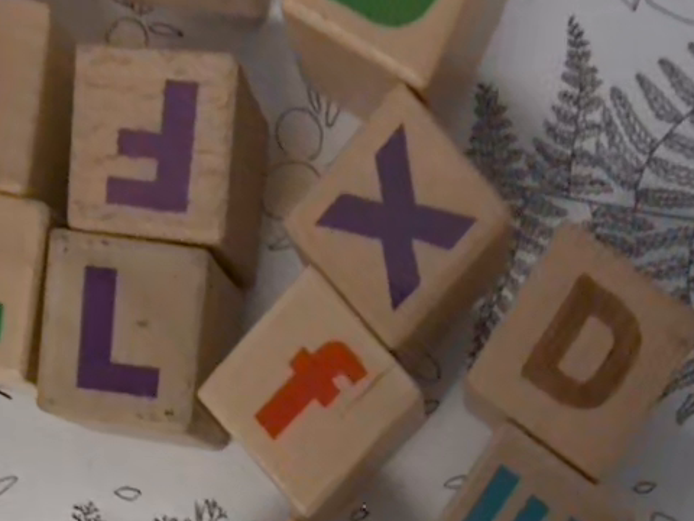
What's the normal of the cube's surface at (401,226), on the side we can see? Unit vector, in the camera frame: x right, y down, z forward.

(-0.10, -0.26, -0.96)

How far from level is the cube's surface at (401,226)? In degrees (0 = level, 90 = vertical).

0°

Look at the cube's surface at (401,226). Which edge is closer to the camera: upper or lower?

lower

